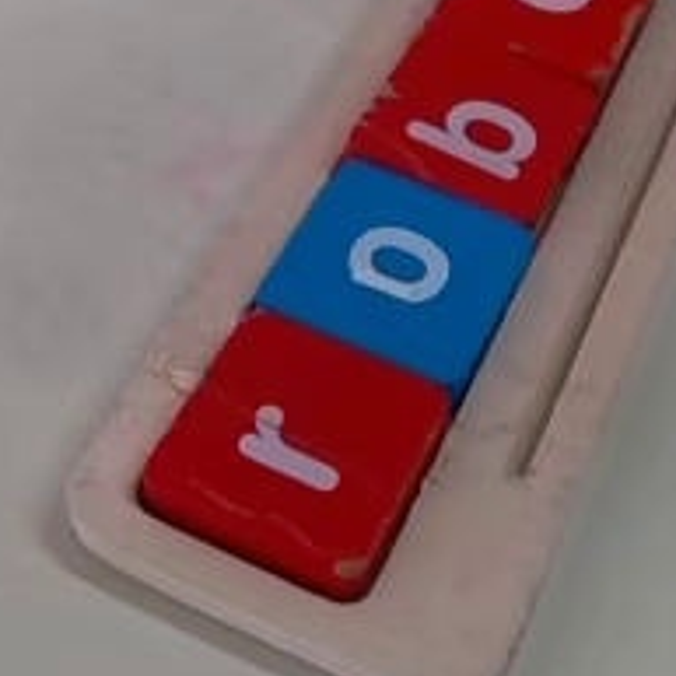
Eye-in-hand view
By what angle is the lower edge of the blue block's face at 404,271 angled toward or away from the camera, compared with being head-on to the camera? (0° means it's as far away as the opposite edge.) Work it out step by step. Normal (right, down, forward): (0.08, -0.56, -0.82)
Result: Toward by 37°
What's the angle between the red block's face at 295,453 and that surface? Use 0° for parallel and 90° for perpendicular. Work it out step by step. Normal (right, down, forward): (0.08, -0.55, -0.83)
Other normal: (0.08, -0.56, -0.82)
Result: 1°
